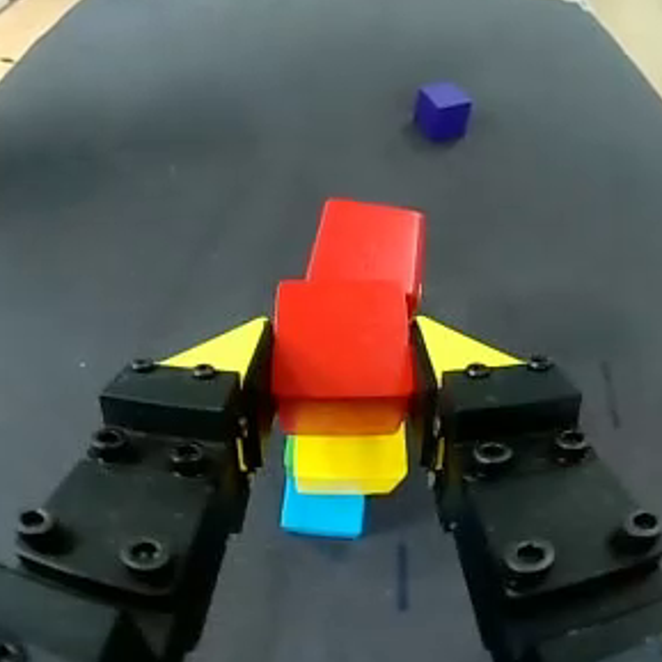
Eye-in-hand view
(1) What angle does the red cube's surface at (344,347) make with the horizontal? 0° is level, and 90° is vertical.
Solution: 6°
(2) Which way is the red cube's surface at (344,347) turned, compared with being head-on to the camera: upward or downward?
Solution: upward
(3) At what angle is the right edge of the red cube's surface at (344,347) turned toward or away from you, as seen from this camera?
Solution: 0°
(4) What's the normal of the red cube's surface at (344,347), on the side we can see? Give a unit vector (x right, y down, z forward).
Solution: x=-0.02, y=-0.39, z=-0.92
